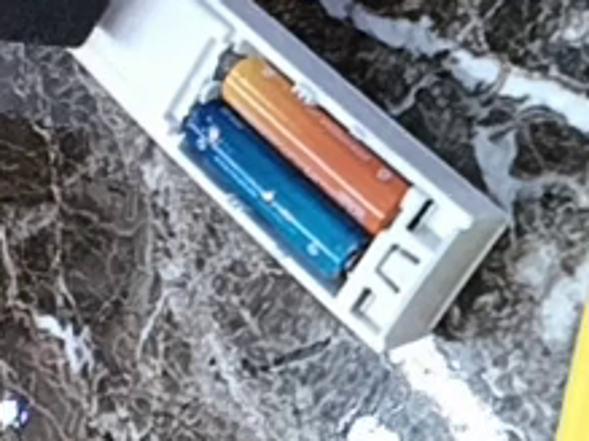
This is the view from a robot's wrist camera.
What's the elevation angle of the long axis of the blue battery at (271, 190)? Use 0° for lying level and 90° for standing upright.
15 degrees
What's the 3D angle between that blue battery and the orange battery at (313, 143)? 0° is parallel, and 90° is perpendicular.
1 degree
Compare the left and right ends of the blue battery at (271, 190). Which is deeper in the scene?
the left end
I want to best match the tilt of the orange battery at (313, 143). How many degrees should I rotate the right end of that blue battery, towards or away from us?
0 degrees
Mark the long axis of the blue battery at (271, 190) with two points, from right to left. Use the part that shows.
(352, 267) and (191, 112)
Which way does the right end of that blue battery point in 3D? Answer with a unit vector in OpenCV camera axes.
x=0.68, y=0.64, z=-0.36
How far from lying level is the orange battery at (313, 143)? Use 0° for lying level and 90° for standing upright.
16 degrees
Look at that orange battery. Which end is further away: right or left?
the left end
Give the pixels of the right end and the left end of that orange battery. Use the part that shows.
(395, 215) and (232, 69)
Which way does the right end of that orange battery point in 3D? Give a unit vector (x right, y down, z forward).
x=0.70, y=0.62, z=-0.36
